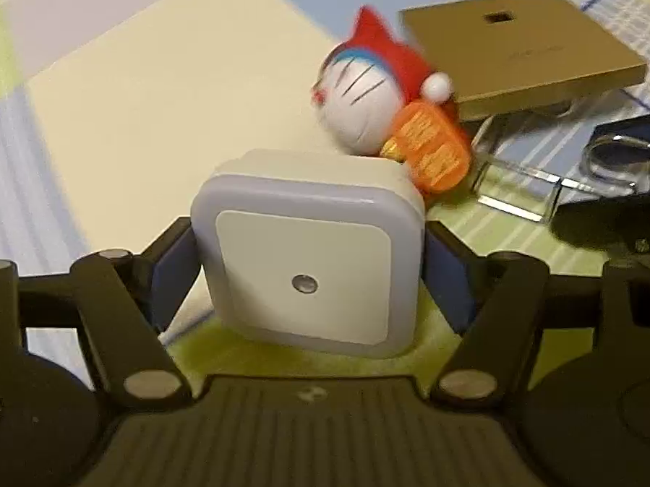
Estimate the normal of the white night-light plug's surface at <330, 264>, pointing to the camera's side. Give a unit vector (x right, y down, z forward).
(-0.22, 0.50, -0.84)
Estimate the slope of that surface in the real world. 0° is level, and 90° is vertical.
56 deg
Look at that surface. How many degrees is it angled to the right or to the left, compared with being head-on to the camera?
14 deg left
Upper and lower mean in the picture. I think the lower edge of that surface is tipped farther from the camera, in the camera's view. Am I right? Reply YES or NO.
YES
